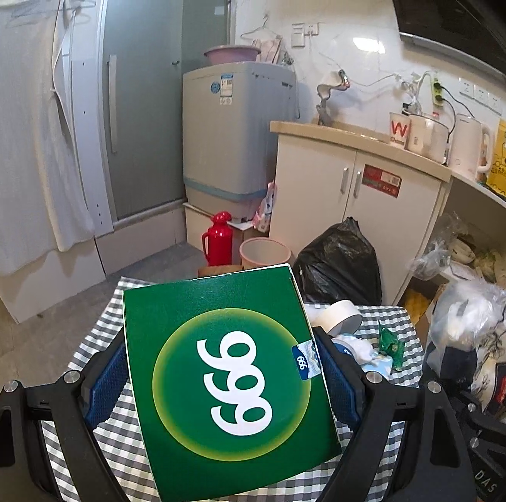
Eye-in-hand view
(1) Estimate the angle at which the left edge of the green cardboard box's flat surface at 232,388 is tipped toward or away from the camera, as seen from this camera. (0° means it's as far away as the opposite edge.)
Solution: toward the camera by 6 deg
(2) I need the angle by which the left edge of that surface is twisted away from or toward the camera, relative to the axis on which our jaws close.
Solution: toward the camera by 3 deg
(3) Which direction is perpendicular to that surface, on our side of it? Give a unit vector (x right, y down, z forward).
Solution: x=0.17, y=-0.57, z=-0.81
